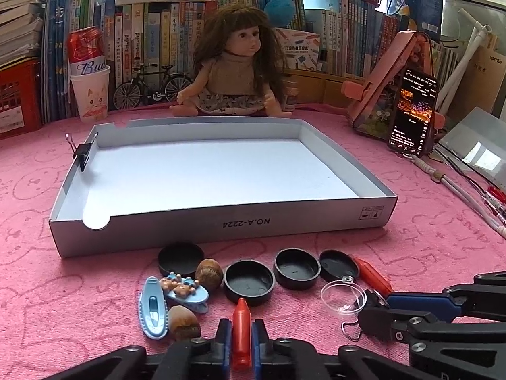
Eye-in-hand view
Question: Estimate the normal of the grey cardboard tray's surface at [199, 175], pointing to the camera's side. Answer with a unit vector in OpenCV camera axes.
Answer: [0.12, -0.86, -0.50]

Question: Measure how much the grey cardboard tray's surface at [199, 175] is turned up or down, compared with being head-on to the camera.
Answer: Up by 62 degrees.

